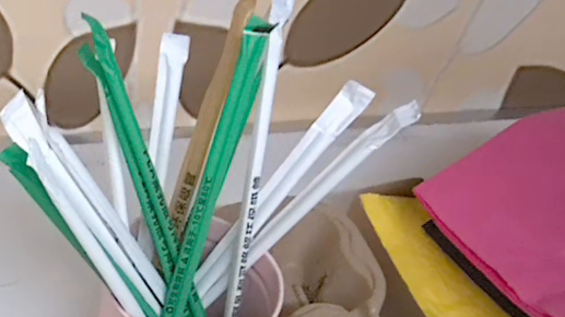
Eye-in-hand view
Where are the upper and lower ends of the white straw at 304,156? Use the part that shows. 363,83 and 250,223
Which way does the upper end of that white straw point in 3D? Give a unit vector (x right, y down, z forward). (0.62, -0.76, -0.21)
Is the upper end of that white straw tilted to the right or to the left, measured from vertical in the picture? to the right
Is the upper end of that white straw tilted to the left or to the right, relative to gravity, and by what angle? 22° to the right
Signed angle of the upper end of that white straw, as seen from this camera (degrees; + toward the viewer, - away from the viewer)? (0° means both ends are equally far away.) 11
